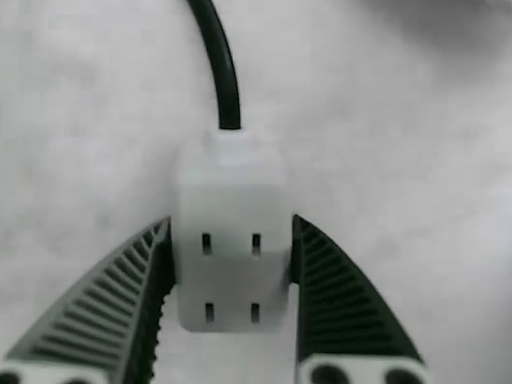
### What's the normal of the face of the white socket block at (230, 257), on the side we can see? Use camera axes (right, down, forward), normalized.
[0.06, 0.37, -0.93]

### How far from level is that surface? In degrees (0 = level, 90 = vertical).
15°

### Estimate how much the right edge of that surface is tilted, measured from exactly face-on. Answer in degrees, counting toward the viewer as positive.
0

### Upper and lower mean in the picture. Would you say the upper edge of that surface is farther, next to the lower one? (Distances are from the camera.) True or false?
false

